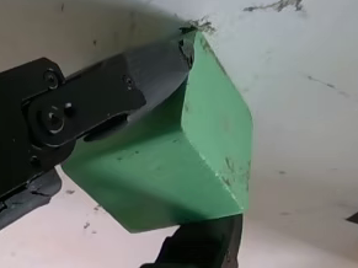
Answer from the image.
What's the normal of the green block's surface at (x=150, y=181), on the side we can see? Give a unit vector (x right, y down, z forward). x=-0.15, y=0.69, z=-0.71
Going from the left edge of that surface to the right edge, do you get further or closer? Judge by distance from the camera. closer
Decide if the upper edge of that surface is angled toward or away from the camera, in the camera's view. toward the camera
